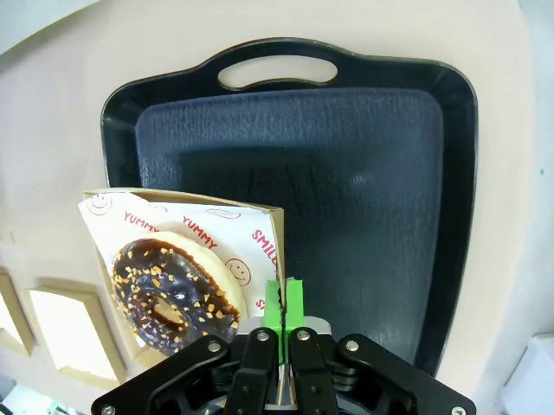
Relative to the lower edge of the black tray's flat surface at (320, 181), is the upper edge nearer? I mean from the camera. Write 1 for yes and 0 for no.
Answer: 1
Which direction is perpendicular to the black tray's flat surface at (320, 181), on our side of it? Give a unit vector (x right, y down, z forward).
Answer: (-0.12, 0.27, -0.95)
